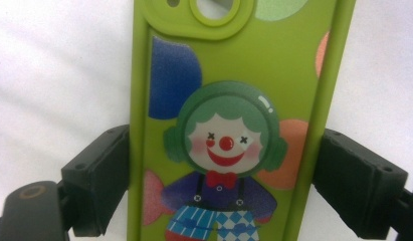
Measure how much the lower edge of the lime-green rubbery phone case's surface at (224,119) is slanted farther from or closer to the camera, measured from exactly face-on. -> farther from the camera by 12 degrees
